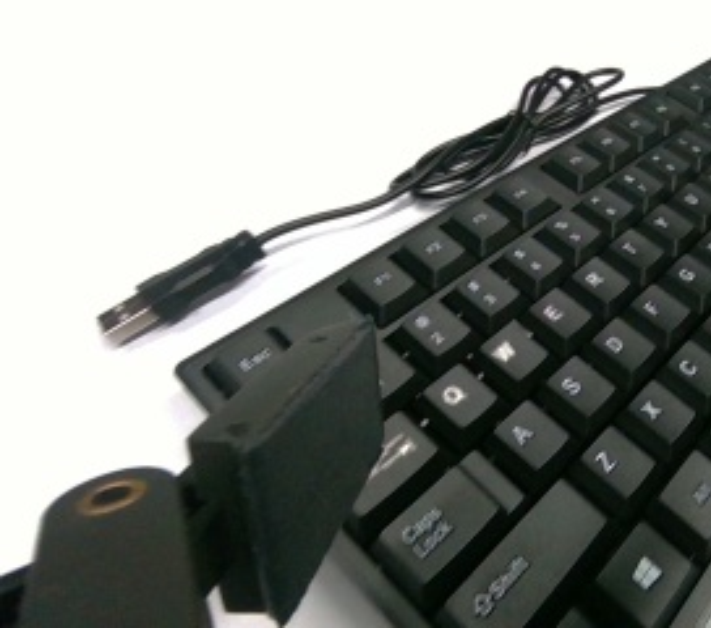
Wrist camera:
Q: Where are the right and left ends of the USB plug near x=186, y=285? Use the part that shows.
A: x=258, y=240 and x=106, y=336
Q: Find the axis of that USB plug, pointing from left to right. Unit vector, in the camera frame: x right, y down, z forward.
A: [0.76, -0.61, 0.23]
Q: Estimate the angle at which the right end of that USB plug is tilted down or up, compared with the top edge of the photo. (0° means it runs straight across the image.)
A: 32° up.
